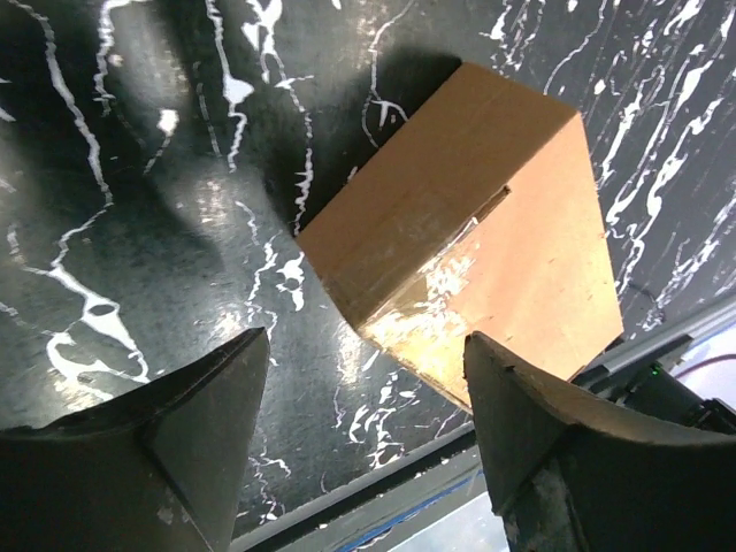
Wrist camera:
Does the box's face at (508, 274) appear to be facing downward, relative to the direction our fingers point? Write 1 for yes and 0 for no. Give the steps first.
Normal (right, down, forward): x=0.50, y=0.55, z=-0.67
Fingers: x=0.01, y=-0.76, z=0.66
Result: 0
